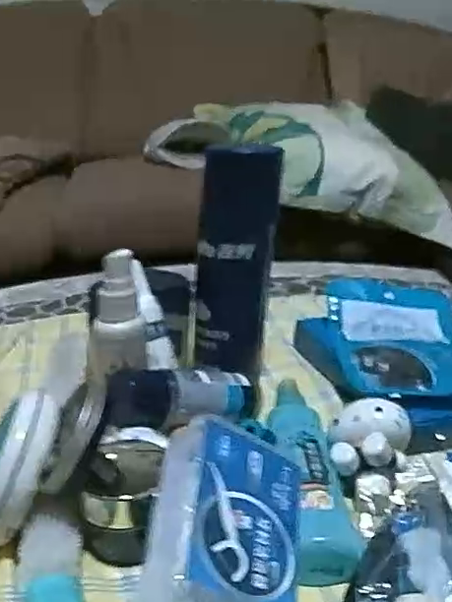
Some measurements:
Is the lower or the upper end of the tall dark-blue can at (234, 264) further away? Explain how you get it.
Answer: Ends: upper (251, 144); lower (223, 387)
Axis, lower to upper (right, down, forward): [0.06, -0.94, -0.32]
Result: the lower end
